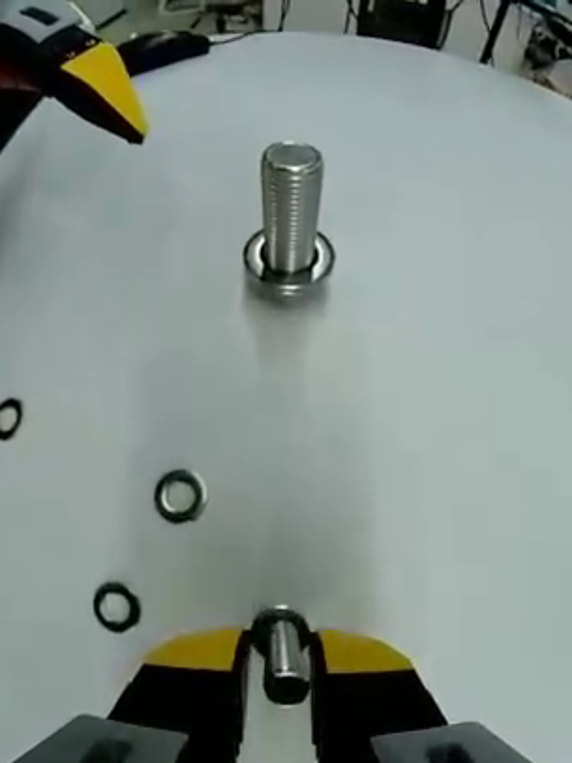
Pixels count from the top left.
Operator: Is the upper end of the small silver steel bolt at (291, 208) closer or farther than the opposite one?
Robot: closer
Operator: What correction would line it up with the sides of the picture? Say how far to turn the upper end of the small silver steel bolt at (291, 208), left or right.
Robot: 0 deg
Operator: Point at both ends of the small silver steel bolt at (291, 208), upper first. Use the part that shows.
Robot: (290, 143) and (291, 274)
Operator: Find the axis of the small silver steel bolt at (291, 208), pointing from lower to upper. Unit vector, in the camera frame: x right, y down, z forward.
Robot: x=0.00, y=-0.45, z=-0.89
